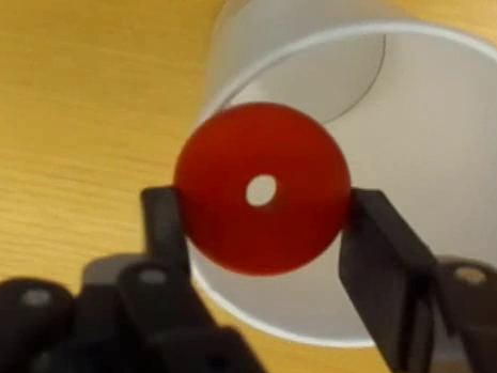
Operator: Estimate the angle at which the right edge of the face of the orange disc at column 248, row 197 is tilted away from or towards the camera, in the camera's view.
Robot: 7° away
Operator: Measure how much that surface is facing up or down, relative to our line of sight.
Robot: 5° down
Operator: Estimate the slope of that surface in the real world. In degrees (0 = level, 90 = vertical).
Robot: 25°
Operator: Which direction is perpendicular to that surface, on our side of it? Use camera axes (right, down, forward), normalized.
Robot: [0.12, 0.08, -0.99]
